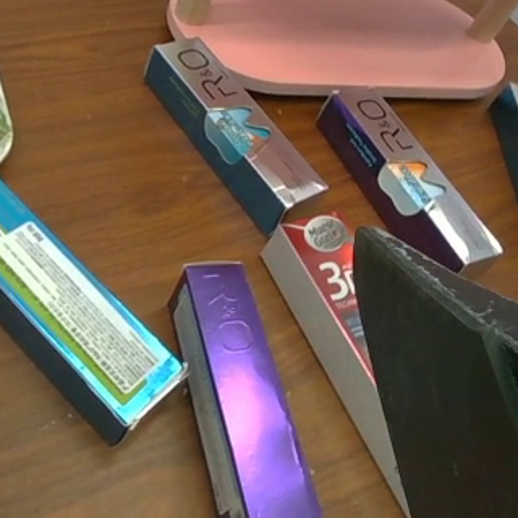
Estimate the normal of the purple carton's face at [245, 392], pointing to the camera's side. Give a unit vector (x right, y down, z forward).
[0.32, -0.51, -0.80]
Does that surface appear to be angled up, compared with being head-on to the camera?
Yes.
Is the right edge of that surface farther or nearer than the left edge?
Farther.
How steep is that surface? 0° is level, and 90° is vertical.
1 degree.
